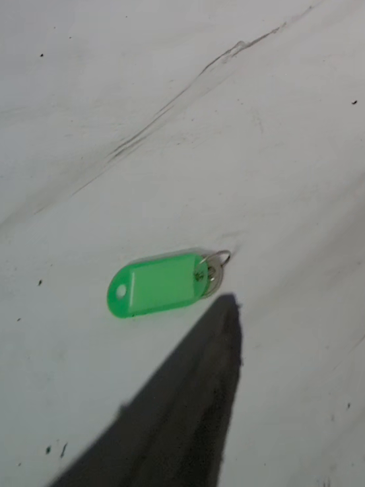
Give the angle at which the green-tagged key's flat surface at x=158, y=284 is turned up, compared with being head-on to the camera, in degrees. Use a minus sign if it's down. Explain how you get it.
Normal (right, down, forward): (-0.42, -0.19, -0.89)
Result: 8

